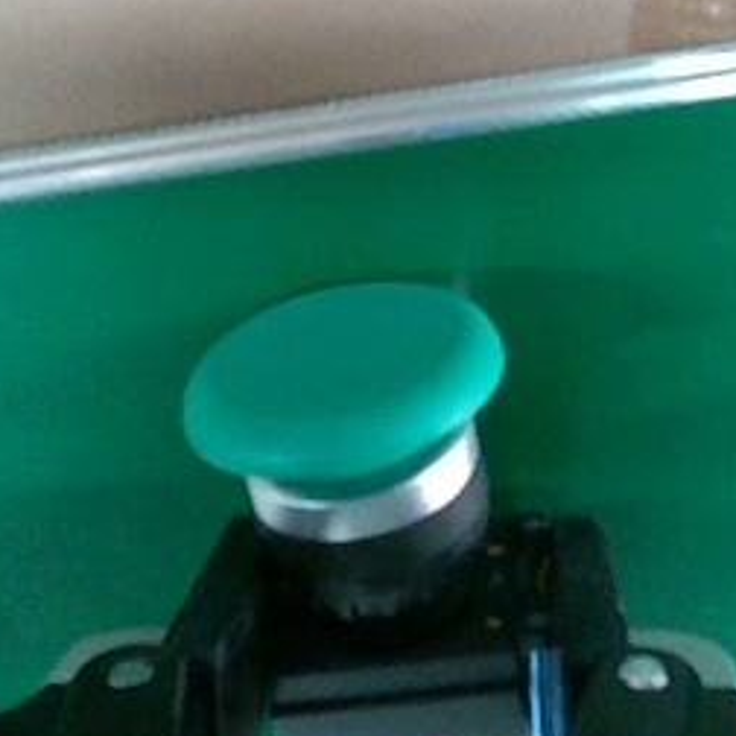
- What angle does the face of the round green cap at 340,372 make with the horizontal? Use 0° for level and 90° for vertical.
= 77°
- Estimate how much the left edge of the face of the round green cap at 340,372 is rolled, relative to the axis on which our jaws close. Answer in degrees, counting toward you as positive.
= -5
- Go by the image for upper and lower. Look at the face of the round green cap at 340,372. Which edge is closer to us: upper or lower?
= the lower edge
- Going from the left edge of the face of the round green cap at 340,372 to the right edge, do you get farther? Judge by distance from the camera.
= no
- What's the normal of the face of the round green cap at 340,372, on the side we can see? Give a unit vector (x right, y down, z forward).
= (-0.15, -0.79, -0.60)
